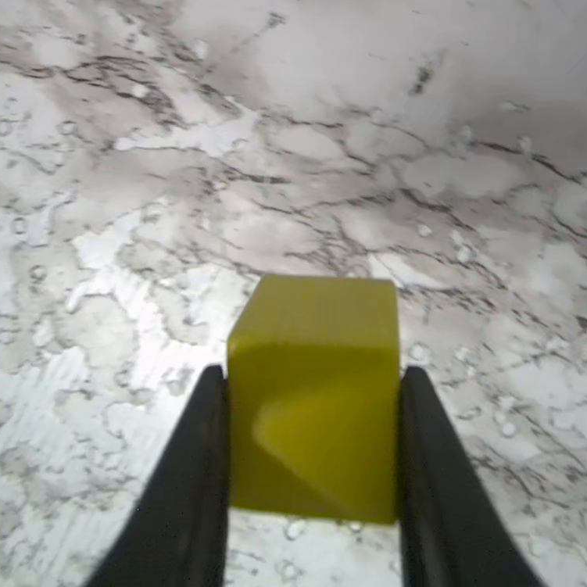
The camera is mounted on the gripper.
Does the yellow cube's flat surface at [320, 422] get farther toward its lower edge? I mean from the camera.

Yes.

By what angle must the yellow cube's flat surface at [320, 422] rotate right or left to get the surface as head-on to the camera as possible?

Turn it right by 2 degrees.

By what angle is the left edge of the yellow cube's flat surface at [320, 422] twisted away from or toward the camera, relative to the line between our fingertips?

Away by 3 degrees.

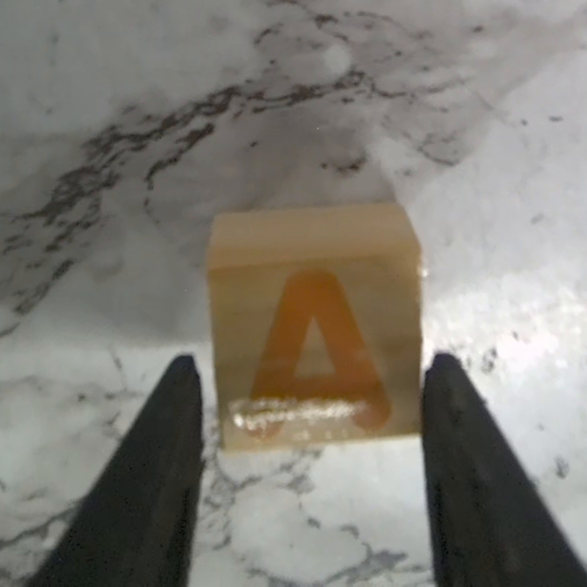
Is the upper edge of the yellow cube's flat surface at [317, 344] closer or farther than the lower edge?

Closer.

